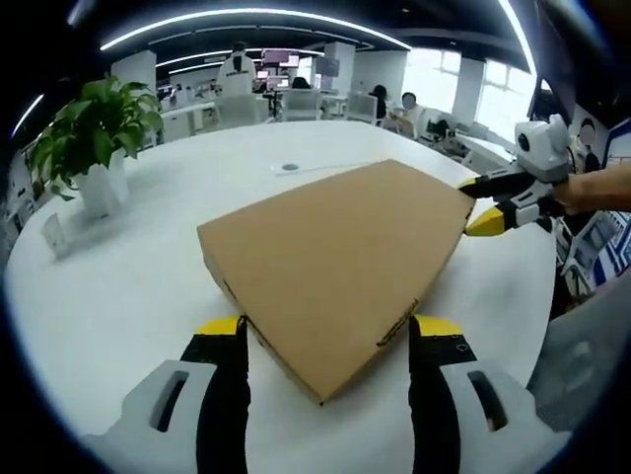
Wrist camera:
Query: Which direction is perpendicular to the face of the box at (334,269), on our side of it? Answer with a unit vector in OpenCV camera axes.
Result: [0.06, -0.74, -0.67]
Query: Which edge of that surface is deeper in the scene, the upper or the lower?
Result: upper
